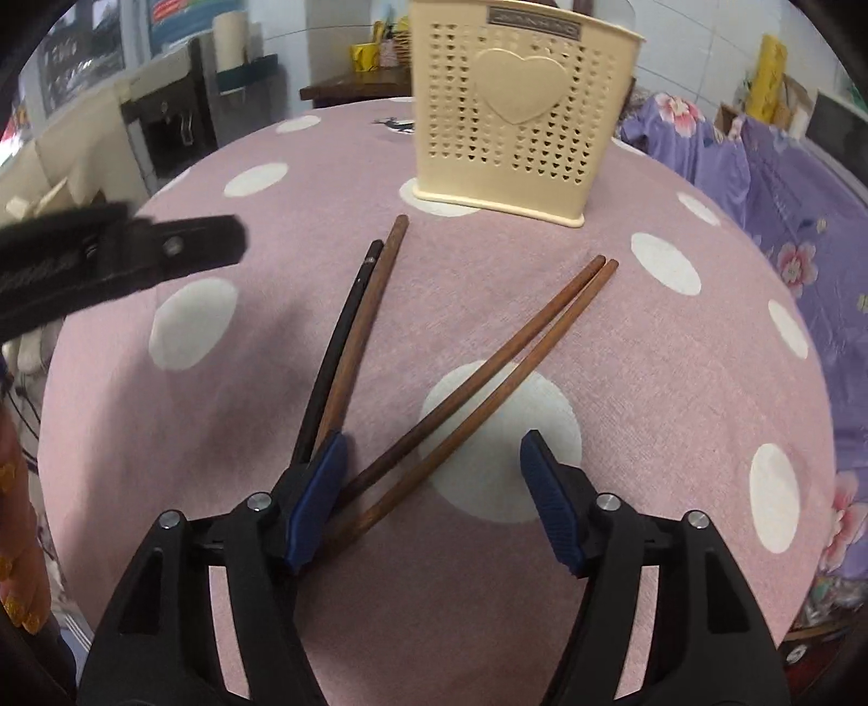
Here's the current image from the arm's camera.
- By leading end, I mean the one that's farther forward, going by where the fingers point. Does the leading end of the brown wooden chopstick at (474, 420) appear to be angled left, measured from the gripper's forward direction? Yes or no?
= No
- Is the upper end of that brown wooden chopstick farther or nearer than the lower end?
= Farther
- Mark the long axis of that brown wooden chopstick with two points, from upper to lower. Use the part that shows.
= (616, 261) and (317, 563)
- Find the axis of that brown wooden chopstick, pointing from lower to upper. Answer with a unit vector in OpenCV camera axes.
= [0.70, -0.59, 0.41]
